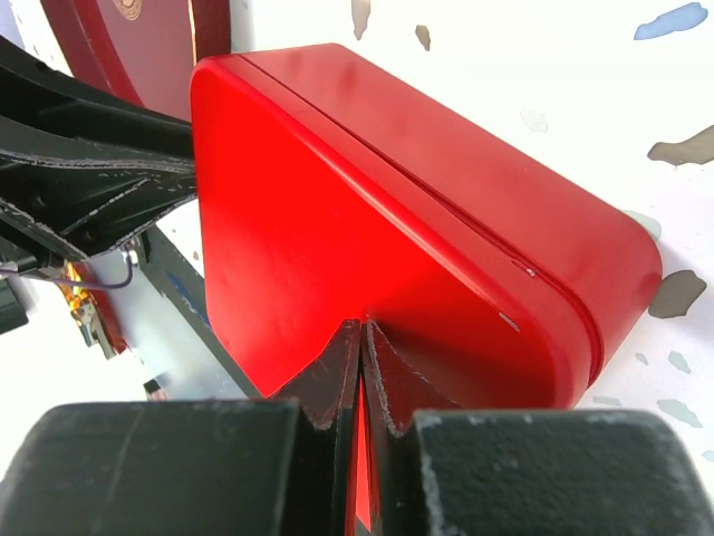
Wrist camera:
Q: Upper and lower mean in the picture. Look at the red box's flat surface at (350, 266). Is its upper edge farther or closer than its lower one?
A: closer
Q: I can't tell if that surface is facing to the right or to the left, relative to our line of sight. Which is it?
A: to the left
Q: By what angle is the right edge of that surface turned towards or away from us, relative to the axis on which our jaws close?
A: 47° towards us
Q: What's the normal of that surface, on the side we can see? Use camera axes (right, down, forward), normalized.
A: x=-0.75, y=0.35, z=-0.57
